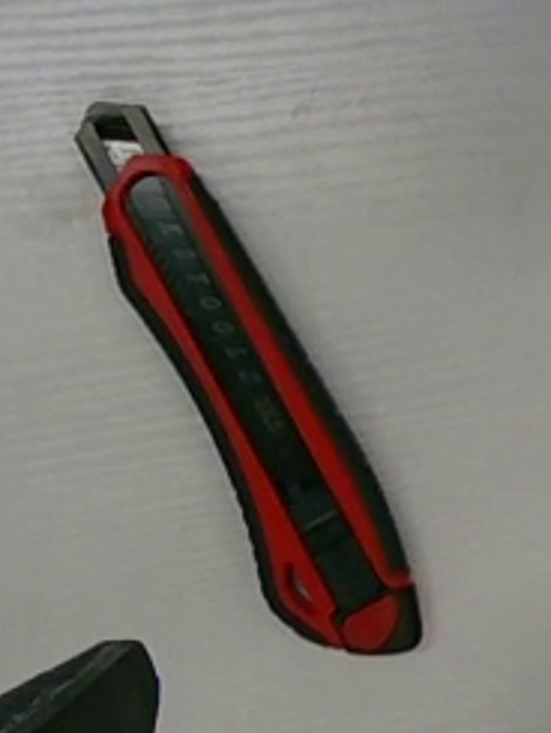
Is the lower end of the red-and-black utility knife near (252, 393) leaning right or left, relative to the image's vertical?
right

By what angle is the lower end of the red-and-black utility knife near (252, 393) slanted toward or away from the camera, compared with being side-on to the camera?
toward by 3 degrees

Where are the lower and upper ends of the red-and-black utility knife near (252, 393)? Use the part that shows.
(386, 660) and (106, 100)

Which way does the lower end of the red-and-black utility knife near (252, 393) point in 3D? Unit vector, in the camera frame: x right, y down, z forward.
[0.44, 0.90, -0.06]

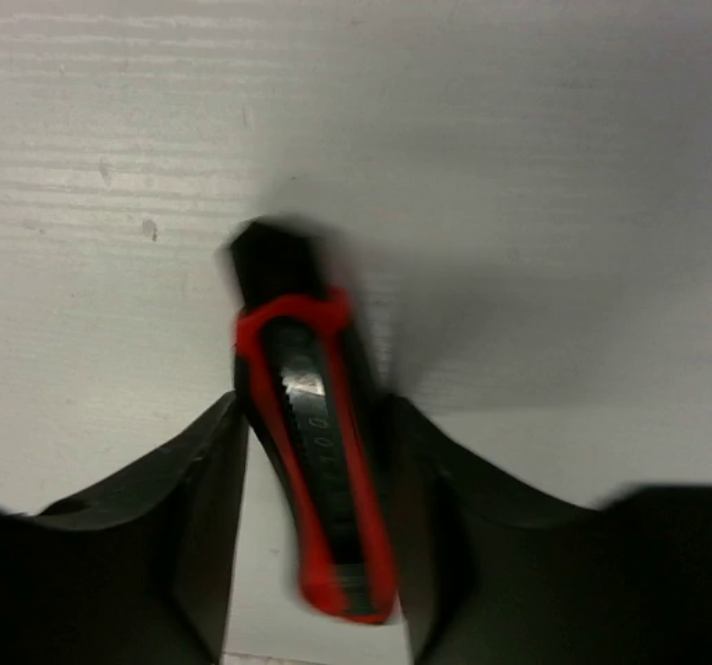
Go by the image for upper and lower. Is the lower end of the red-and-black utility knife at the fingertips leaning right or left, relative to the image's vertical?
right

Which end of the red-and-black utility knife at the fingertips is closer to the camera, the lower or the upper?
upper

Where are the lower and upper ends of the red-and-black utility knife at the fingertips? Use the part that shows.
(361, 627) and (264, 217)

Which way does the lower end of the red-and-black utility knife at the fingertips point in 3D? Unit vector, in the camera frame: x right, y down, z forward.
[0.18, 0.92, 0.35]

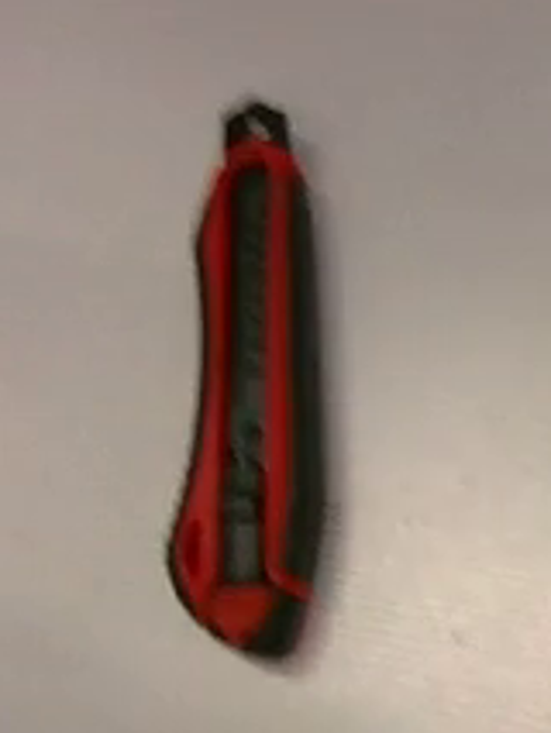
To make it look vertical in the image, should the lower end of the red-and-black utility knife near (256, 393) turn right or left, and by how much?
turn it right by 2 degrees

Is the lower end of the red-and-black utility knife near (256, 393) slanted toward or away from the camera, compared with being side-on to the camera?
toward

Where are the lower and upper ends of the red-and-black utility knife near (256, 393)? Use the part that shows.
(249, 655) and (264, 105)

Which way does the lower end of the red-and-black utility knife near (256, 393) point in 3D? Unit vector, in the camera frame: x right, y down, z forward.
[-0.06, 0.90, -0.42]

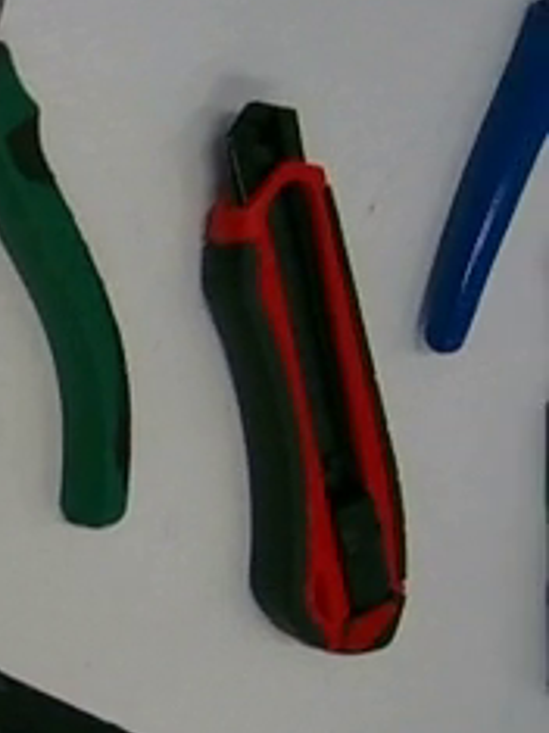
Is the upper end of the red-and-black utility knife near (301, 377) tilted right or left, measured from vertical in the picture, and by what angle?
left by 9 degrees

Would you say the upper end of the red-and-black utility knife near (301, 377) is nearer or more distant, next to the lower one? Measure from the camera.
nearer

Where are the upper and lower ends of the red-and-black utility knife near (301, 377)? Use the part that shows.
(256, 103) and (344, 653)

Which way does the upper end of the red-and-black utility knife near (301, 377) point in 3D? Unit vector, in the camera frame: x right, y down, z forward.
[-0.15, -0.91, -0.38]

